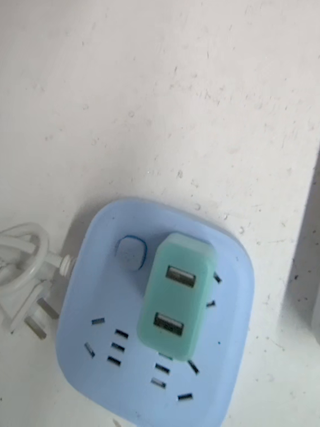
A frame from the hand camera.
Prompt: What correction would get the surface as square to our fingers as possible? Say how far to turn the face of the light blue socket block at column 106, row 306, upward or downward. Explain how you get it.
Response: Normal (right, down, forward): [-0.16, 0.04, -0.99]
Fingers: [-0.03, -0.70, 0.71]
Result: Turn it 42° down

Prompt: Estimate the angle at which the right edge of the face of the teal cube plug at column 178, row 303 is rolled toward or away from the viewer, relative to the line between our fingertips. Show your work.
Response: Normal (right, down, forward): [-0.13, 0.04, -0.99]
Line between the fingertips: [1.00, -0.01, 0.03]
Result: 9° toward

